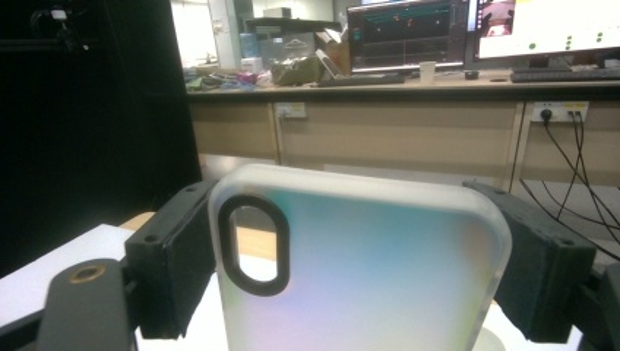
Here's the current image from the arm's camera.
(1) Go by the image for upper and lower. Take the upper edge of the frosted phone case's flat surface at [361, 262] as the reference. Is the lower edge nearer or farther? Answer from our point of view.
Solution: Farther
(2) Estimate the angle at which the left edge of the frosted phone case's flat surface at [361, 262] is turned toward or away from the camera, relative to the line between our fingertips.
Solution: Away by 10°
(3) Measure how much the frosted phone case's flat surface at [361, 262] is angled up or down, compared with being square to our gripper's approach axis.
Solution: Down by 4°
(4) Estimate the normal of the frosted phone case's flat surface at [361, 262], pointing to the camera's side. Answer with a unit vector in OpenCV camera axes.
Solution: (-0.16, 0.36, -0.92)
